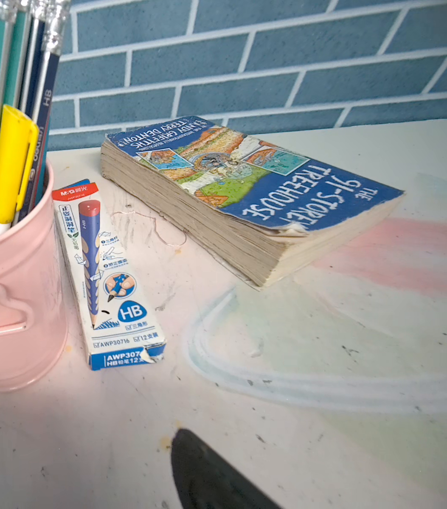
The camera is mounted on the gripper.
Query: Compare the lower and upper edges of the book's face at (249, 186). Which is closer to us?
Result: the lower edge
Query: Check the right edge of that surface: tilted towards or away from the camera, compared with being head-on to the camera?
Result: away from the camera
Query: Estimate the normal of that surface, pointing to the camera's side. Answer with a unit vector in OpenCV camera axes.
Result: (0.32, -0.76, -0.57)
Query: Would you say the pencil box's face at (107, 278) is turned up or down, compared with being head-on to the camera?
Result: up
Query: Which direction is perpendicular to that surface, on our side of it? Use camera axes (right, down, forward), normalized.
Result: (0.21, -0.69, -0.69)
